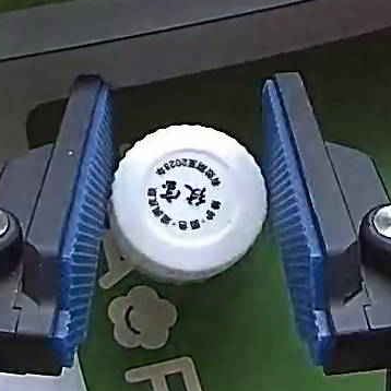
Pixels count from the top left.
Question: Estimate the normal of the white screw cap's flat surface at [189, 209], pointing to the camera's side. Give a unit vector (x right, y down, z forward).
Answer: [0.14, -0.20, -0.97]

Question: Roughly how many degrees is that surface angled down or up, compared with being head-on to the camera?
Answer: up by 11 degrees

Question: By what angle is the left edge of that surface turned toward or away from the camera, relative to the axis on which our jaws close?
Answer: toward by 6 degrees

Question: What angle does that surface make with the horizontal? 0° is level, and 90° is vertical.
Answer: 2 degrees

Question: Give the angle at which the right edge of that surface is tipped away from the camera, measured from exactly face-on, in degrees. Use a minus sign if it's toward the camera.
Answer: 8

